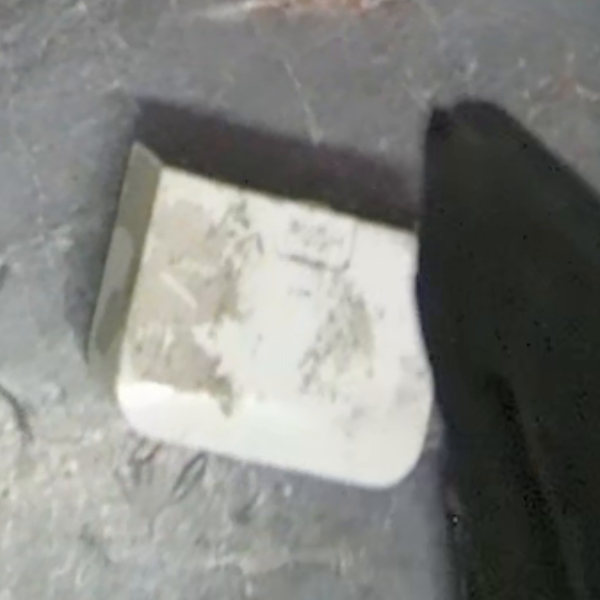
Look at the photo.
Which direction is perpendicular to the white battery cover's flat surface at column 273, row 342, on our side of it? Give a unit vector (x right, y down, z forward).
x=0.52, y=0.41, z=-0.75
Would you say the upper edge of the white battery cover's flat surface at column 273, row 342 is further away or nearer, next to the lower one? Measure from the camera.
nearer
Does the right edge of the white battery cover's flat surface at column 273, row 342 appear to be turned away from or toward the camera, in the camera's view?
away from the camera
